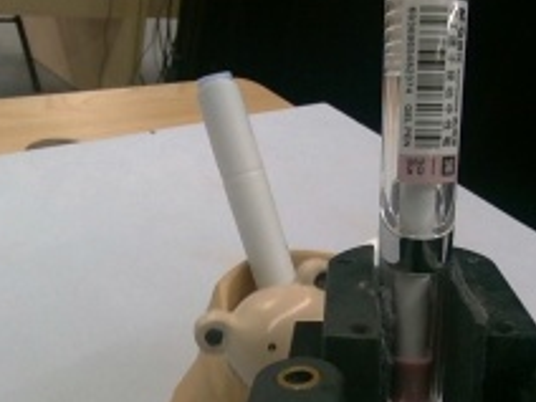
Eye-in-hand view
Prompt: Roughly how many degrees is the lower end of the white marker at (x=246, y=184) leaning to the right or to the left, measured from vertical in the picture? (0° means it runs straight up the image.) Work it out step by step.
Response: Ends: lower (x=276, y=286); upper (x=213, y=74)
Result: right by 17°

